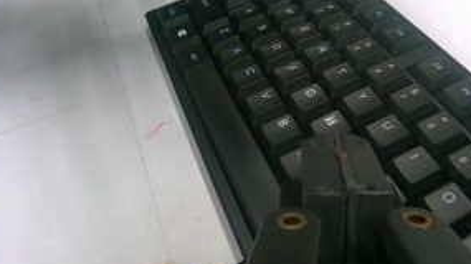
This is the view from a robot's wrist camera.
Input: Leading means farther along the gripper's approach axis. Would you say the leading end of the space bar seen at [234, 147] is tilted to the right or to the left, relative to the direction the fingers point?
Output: To the left
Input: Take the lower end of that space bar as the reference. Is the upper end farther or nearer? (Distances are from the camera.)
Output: Farther
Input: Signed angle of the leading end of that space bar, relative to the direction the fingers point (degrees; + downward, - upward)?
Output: -34
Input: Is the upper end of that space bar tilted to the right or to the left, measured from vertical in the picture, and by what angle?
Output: To the left by 25°
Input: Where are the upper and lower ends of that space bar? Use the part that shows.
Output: [197, 66] and [271, 226]
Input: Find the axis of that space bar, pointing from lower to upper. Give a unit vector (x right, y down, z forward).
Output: (-0.33, -0.69, 0.64)
